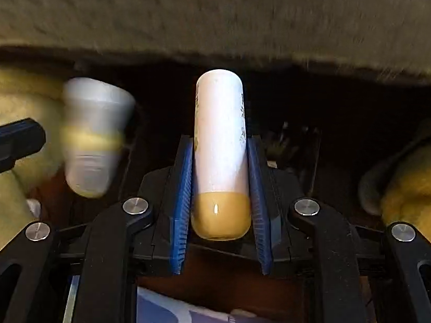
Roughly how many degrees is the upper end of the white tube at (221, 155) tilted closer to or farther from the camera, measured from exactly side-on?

Farther by 25°.

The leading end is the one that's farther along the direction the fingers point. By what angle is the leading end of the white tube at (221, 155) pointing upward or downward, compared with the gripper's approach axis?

Up by 36°.

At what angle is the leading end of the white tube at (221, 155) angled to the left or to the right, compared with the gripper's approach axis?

Left by 2°.

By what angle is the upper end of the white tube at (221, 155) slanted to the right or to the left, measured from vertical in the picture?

Left by 2°.

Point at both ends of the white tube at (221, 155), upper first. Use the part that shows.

(218, 69) and (224, 240)

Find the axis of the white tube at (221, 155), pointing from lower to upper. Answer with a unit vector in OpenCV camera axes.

x=-0.02, y=-0.93, z=0.38

